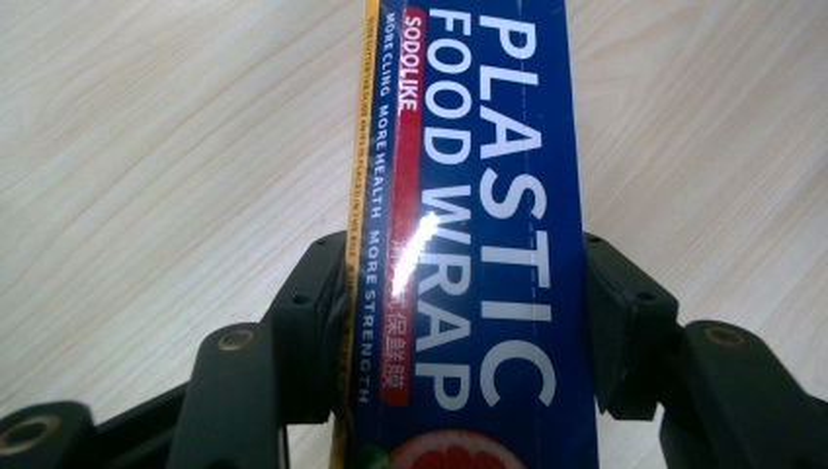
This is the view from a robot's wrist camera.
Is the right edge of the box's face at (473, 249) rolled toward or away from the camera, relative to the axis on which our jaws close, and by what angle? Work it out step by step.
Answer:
Normal (right, down, forward): [0.10, -0.31, -0.95]
Line between the fingertips: [1.00, 0.00, 0.00]
Result: 6 degrees away
